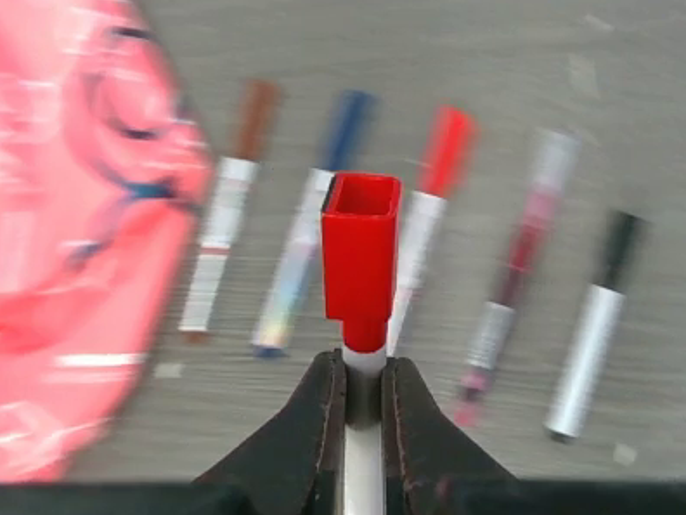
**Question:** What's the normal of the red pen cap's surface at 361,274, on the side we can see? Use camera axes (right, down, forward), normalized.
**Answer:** x=-0.06, y=0.65, z=-0.75

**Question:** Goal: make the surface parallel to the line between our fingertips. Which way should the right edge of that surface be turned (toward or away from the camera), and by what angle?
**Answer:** turn it 1° away from the camera

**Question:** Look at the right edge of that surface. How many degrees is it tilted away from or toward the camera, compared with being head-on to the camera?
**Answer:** 3° toward the camera

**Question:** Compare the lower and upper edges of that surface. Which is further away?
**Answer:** the lower edge

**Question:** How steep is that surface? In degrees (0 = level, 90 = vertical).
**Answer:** 48°

